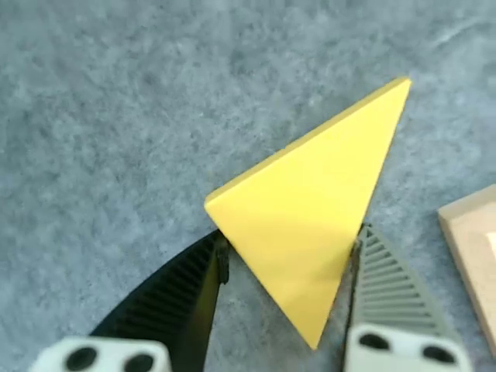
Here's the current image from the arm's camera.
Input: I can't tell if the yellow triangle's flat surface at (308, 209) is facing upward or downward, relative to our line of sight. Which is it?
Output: Down
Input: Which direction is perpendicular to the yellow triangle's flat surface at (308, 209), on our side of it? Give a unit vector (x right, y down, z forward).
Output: (0.01, 0.39, -0.92)
